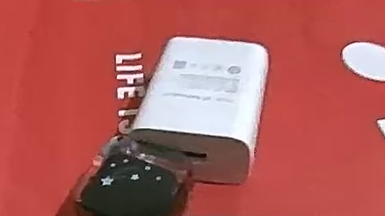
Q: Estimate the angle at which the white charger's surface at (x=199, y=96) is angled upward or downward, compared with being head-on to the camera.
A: upward by 48°
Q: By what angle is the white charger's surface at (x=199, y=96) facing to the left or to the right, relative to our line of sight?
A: to the left by 3°
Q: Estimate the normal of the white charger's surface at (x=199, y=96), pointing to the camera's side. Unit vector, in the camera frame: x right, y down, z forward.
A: (-0.04, -0.73, -0.68)
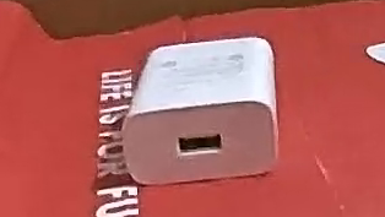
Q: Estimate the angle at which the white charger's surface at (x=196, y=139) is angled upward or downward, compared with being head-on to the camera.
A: downward by 22°
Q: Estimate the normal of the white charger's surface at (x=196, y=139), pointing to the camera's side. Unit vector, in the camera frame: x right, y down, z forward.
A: (-0.07, 0.34, -0.94)
